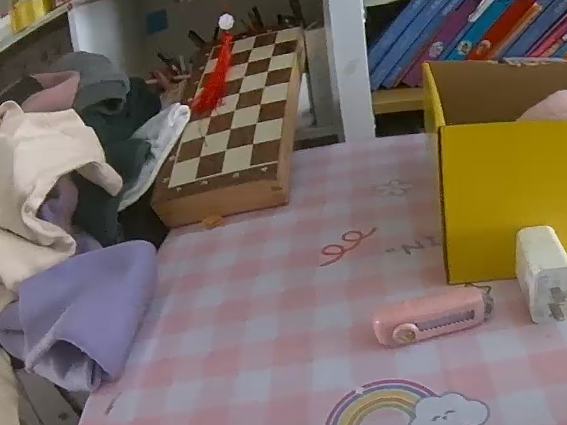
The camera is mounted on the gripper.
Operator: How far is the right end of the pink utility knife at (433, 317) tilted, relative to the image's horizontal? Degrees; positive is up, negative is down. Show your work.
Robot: Ends: right (492, 301); left (374, 333)
Result: 15
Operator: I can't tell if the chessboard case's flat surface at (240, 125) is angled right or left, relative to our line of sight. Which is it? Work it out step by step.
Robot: Normal (right, down, forward): (-0.28, -0.58, -0.77)
Result: left
